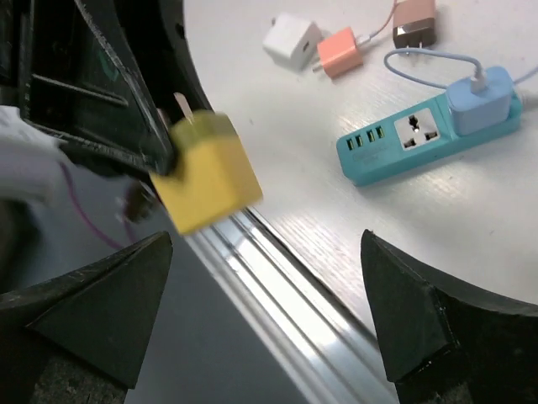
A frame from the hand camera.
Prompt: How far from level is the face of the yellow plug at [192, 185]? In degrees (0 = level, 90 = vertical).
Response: 25°.

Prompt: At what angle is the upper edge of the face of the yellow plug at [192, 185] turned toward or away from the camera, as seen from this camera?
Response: 9° toward.

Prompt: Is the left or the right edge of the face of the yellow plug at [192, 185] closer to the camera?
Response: Right.

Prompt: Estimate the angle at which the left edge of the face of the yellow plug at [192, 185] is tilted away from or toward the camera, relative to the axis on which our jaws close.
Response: 19° away.

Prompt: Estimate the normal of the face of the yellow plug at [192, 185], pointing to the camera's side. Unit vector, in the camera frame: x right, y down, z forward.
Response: (-0.35, 0.17, -0.92)

